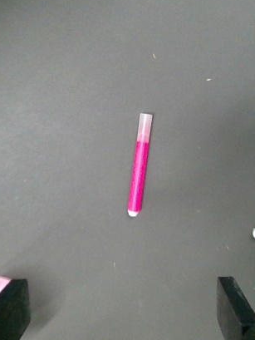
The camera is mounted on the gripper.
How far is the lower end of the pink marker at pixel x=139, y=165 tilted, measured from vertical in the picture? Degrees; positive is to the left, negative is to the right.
8
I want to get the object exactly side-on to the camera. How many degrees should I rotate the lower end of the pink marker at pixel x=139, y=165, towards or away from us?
Turn it 7° towards us
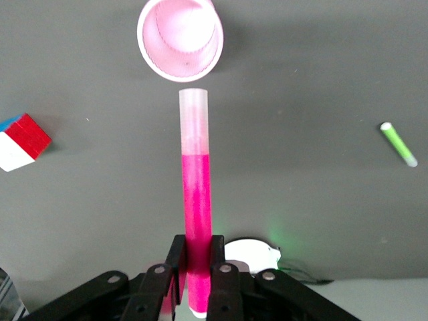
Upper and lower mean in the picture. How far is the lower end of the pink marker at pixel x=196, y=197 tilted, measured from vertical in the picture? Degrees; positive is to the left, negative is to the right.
-1
